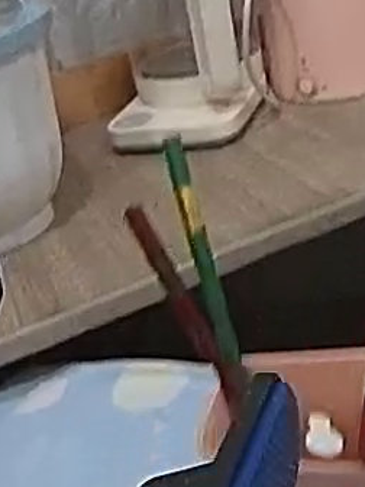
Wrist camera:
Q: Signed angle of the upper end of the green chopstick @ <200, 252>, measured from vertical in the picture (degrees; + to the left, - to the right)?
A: 16
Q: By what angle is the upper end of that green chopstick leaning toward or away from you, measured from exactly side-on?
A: Toward by 7 deg.
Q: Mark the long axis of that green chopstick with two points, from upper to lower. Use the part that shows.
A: <170, 136> and <234, 366>
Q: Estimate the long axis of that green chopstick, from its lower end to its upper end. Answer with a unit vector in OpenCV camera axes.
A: [-0.27, -0.96, -0.11]
